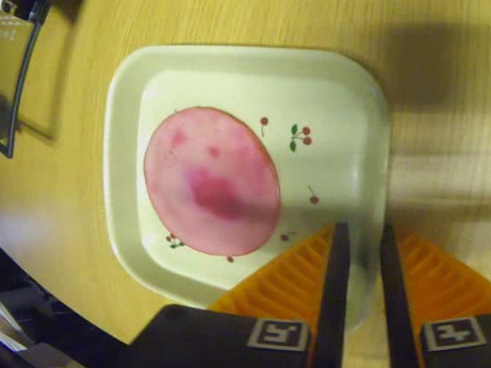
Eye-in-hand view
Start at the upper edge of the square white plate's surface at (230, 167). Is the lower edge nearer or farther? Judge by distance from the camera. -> Farther.
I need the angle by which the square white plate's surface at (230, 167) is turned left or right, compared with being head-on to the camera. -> 30 deg left.
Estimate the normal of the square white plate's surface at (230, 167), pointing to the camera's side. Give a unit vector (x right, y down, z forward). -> [-0.46, 0.19, -0.87]
